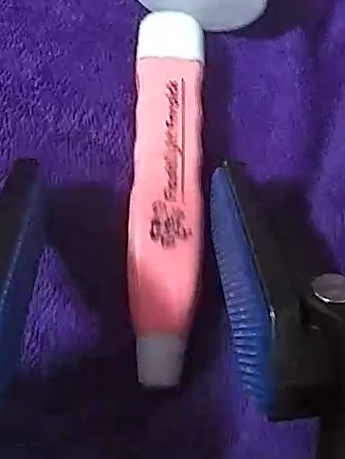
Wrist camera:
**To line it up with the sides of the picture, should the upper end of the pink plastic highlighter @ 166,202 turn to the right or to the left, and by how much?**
turn it to the left by 2°

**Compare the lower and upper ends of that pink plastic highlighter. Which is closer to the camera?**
the lower end

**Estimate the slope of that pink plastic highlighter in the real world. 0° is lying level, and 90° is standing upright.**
0°

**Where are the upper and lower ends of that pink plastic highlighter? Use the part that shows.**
171,15 and 159,387

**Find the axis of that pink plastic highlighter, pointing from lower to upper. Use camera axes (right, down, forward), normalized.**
x=0.03, y=-0.98, z=0.21

